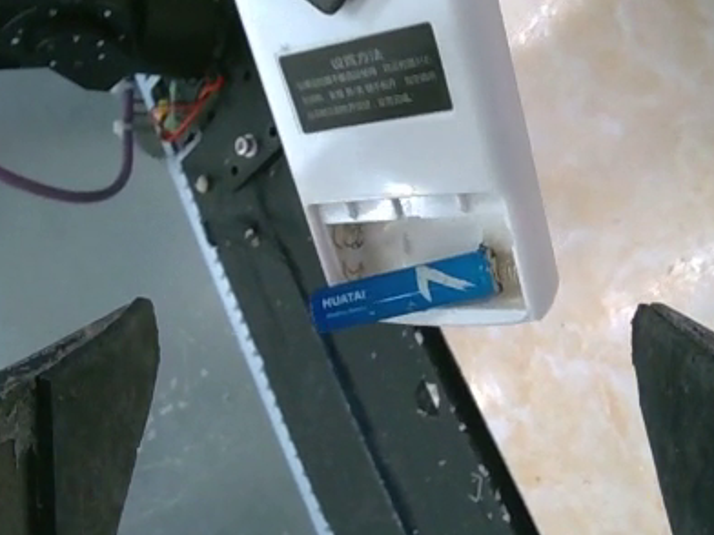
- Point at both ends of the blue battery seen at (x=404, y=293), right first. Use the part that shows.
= (x=495, y=272) and (x=312, y=314)
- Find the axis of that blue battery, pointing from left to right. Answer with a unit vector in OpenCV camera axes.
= (0.90, -0.22, -0.37)
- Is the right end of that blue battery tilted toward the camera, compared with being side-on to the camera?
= yes
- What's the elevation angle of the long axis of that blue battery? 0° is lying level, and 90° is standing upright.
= 20°
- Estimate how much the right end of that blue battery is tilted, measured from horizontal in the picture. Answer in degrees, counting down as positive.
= -13
